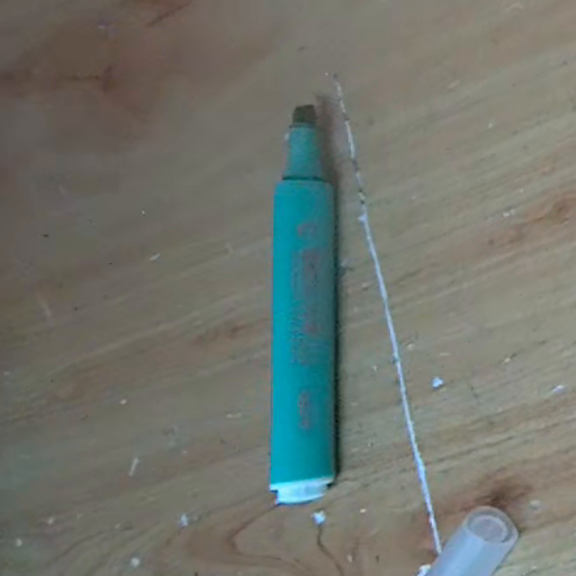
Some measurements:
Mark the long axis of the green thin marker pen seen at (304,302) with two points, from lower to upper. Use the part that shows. (303,503) and (306,104)
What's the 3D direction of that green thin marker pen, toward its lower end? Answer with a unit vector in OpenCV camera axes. x=0.01, y=0.99, z=-0.17
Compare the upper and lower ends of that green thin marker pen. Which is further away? upper
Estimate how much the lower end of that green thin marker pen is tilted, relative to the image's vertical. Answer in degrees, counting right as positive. 0
